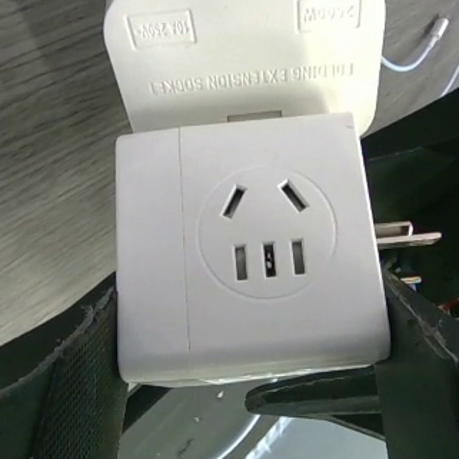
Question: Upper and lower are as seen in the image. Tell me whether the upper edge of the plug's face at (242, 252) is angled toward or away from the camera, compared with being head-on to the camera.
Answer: Away from the camera

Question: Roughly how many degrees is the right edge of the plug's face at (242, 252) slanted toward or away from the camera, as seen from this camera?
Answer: 5° toward the camera

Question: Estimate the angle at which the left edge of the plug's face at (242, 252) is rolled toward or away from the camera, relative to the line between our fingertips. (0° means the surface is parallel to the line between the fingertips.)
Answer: 3° away from the camera

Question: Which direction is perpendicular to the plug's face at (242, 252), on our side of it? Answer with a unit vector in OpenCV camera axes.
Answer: [-0.11, -0.29, -0.95]

